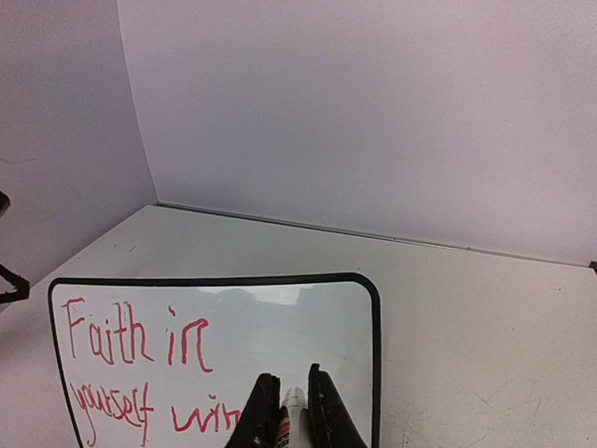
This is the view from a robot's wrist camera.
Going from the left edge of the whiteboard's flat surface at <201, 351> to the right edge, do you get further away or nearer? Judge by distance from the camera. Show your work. Normal (right, down, forward): [-0.09, -0.01, -1.00]
Result: Nearer.
